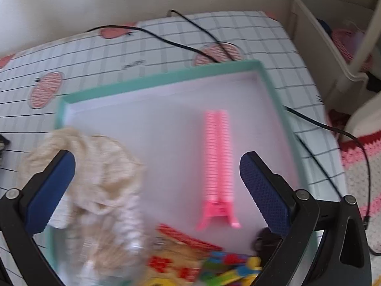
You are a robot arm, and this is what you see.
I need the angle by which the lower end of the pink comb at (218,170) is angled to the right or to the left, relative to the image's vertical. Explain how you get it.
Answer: Ends: lower (218,229); upper (215,110)
Result: to the right by 2°
